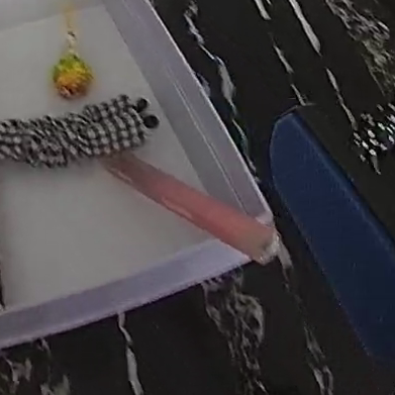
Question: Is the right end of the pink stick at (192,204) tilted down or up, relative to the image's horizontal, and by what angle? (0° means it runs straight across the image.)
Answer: Down by 29 degrees

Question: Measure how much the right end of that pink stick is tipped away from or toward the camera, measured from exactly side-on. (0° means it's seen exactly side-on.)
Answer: Toward by 46 degrees

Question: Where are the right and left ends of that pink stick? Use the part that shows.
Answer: (279,252) and (105,154)

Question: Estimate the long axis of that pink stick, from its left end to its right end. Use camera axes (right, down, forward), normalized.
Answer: (0.62, 0.36, -0.70)

